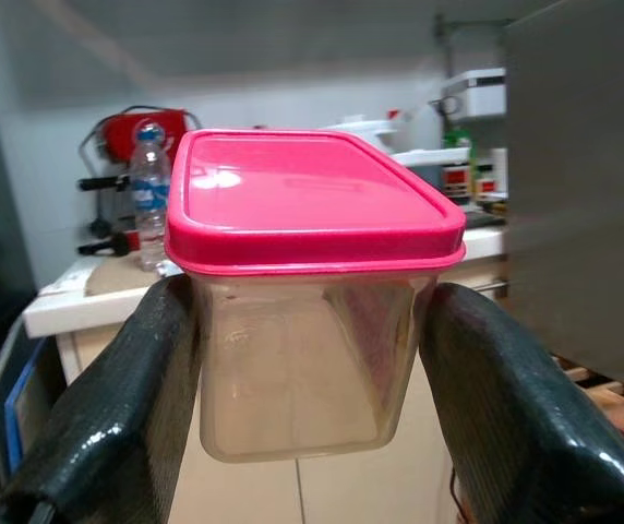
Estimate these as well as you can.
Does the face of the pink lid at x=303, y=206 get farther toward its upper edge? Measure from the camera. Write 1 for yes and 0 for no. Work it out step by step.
Normal (right, down, forward): [0.06, -0.90, -0.43]
Result: 1

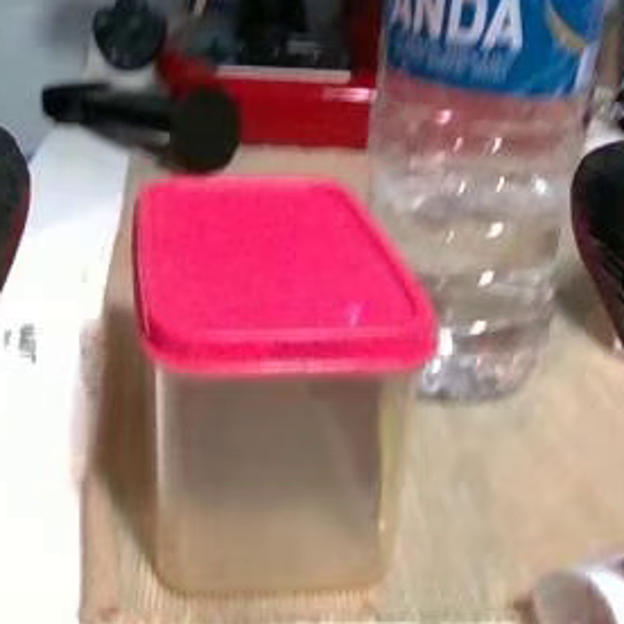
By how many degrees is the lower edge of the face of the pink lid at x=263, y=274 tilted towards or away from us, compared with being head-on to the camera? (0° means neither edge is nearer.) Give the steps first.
Normal (right, down, forward): [0.06, -0.84, -0.54]
Result: 59° towards us

